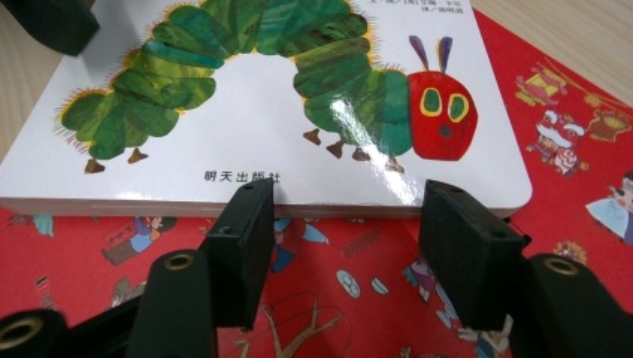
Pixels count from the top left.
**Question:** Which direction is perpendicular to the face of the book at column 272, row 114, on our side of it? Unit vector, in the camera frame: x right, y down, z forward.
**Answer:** (0.02, -0.46, -0.89)

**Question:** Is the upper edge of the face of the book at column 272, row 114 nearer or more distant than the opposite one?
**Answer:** More distant

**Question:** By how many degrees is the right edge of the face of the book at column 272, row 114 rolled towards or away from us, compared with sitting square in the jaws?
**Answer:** 1° away

